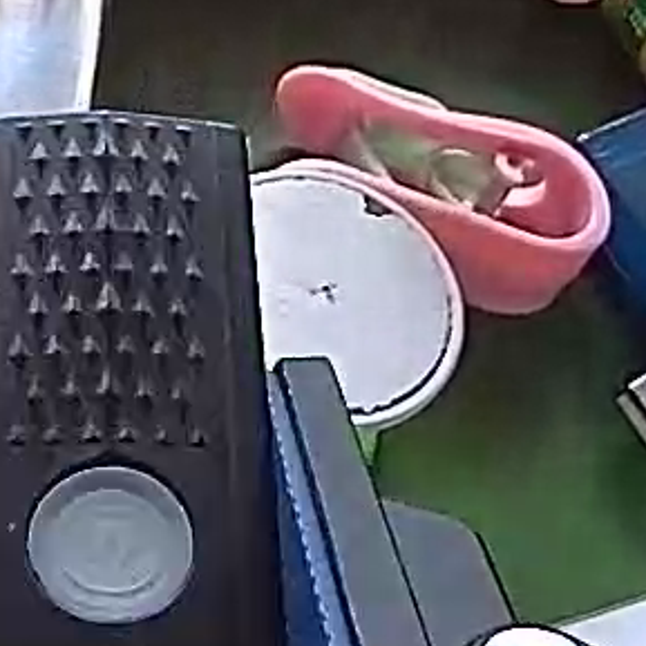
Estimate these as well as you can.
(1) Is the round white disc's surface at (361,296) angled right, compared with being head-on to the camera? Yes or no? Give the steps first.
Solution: Normal (right, down, forward): (0.34, -0.47, -0.81)
Result: Yes
